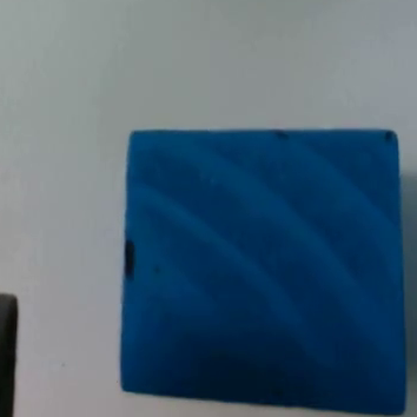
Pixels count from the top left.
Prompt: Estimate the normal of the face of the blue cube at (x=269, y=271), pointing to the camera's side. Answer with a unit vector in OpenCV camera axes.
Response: (-0.07, -0.12, -0.99)

